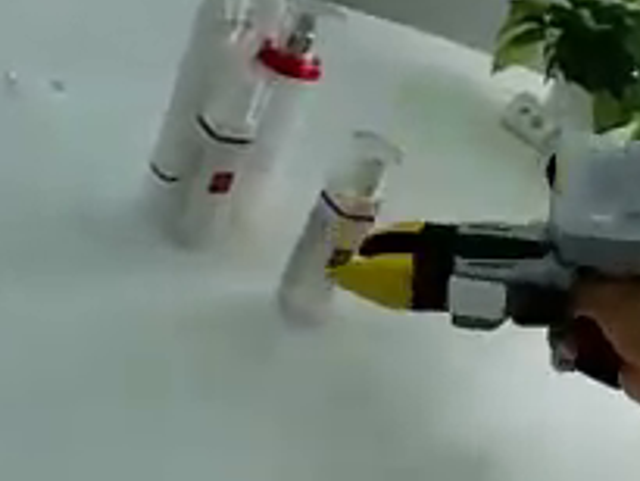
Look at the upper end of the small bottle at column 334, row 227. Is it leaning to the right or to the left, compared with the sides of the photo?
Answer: Right
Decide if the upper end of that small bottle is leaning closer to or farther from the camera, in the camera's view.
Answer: Closer
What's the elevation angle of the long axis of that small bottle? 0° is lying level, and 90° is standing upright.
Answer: 85°
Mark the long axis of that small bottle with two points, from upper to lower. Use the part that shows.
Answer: column 378, row 135 and column 289, row 319
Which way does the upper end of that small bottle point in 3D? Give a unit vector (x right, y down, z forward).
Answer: [0.39, -0.82, -0.41]
